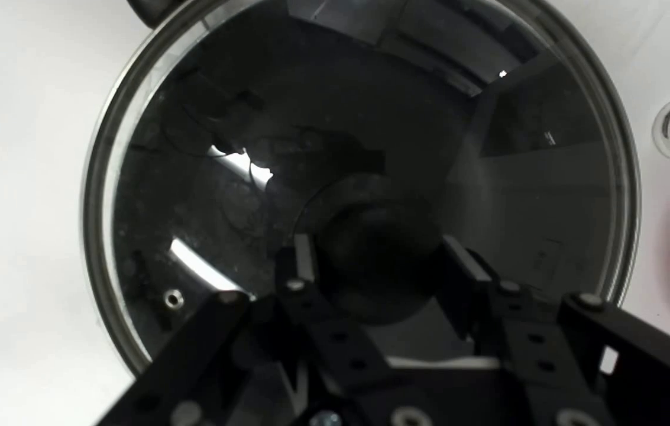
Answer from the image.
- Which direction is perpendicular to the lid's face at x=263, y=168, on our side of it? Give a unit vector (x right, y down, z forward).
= x=0.14, y=0.08, z=-0.99
